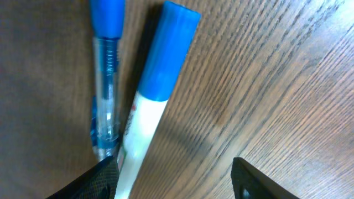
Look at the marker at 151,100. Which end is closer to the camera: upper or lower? Upper
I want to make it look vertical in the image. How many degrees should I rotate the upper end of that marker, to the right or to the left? Turn it 20 deg left
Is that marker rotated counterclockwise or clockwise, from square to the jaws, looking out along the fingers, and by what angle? 21 deg CW
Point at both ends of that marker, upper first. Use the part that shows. 184,7 and 116,198
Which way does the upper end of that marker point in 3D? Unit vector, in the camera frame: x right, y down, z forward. [0.36, -0.81, -0.47]
